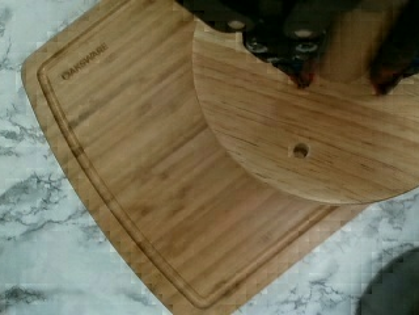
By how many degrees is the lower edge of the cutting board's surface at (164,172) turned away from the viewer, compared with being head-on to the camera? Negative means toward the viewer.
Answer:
-6
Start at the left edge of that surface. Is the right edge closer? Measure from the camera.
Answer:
yes
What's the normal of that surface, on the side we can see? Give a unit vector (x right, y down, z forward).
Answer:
x=-0.24, y=-0.14, z=-0.96
